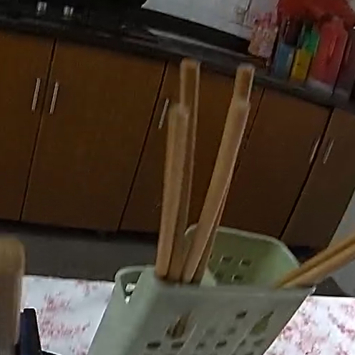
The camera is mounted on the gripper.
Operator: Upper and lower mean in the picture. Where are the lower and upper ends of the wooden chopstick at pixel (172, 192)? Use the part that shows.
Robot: (159, 279) and (180, 105)
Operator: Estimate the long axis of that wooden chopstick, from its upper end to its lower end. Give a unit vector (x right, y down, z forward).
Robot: x=-0.09, y=0.68, z=0.73
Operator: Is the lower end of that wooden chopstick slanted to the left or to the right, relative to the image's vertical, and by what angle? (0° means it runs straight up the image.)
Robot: to the left by 7°
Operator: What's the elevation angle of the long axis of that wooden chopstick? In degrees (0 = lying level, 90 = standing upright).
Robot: 62°
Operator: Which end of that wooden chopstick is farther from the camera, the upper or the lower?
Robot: the lower end
